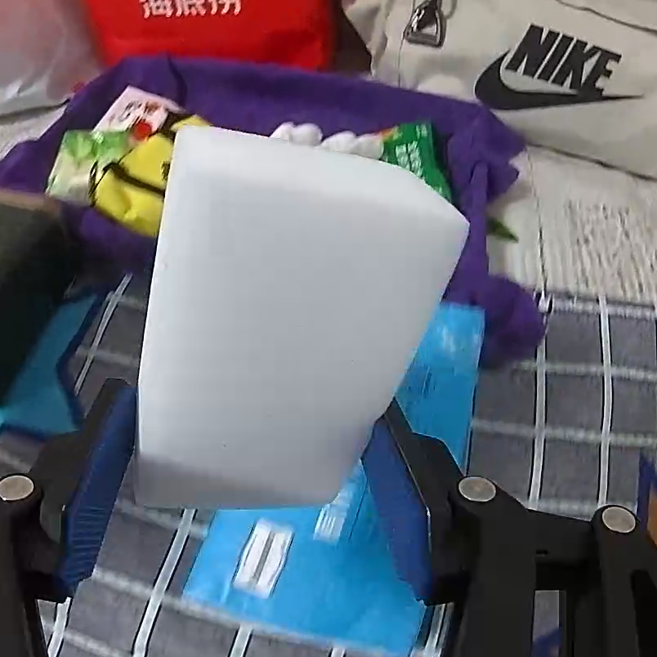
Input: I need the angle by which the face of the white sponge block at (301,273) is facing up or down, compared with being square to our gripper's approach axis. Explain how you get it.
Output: Normal (right, down, forward): (0.21, 0.40, -0.89)
Fingers: (-0.16, -0.38, 0.91)
Result: Down by 1 deg
